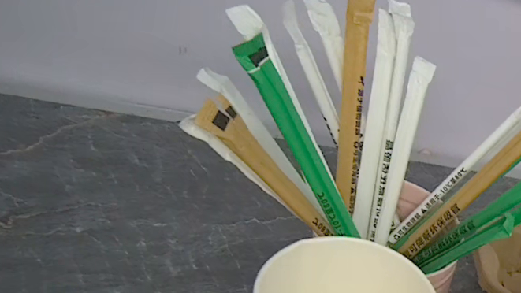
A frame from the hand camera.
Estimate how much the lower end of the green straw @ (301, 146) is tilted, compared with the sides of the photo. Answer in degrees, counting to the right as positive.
27
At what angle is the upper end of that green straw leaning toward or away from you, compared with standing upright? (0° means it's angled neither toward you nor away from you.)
Away by 3°.
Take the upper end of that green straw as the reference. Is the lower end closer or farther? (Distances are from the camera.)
Farther.
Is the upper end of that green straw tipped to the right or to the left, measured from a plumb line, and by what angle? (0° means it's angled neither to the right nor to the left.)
Left by 24°.
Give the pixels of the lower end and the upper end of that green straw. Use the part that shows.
(349, 238) and (245, 37)
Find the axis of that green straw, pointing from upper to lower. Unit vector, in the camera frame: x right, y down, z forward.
[0.37, 0.78, 0.51]
